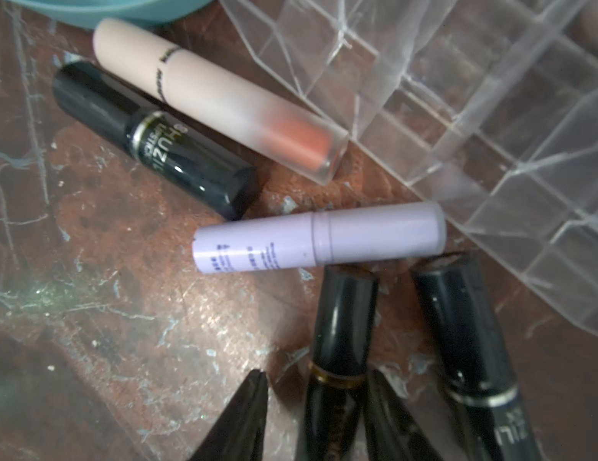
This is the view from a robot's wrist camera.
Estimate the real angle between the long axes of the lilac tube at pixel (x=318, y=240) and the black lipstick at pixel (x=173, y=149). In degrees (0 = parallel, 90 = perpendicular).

37 degrees

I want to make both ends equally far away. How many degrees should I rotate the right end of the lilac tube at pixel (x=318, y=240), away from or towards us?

turn it 5 degrees away from us

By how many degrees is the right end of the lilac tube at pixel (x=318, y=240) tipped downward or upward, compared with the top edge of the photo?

6 degrees up

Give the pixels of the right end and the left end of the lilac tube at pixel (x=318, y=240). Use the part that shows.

(x=445, y=227) and (x=192, y=252)

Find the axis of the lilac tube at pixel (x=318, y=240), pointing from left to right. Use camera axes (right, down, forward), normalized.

[0.99, -0.10, -0.14]

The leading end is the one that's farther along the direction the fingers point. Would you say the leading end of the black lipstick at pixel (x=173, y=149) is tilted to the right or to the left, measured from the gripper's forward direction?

left

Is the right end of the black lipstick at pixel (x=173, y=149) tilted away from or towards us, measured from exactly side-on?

towards

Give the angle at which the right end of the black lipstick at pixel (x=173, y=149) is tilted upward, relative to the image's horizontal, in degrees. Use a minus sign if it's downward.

-34

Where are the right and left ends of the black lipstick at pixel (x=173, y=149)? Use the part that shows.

(x=252, y=202) and (x=57, y=72)

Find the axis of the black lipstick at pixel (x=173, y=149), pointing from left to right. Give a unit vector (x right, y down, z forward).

[0.84, 0.52, -0.13]

